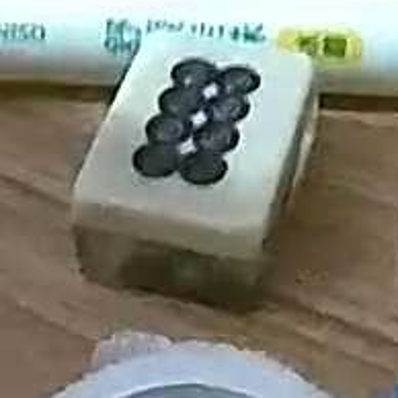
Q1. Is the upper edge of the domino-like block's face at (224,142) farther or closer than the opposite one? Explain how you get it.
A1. Normal (right, down, forward): x=-0.05, y=-0.66, z=-0.75
Result: Farther

